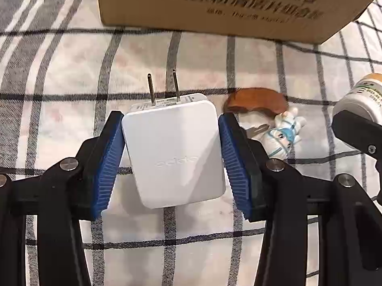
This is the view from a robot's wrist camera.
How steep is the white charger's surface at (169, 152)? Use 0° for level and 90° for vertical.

27 deg

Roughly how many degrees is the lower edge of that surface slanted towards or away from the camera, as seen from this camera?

21 deg away from the camera

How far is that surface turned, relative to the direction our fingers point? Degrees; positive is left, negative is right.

1

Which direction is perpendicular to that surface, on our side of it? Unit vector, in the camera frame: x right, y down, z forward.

x=0.08, y=0.32, z=-0.94

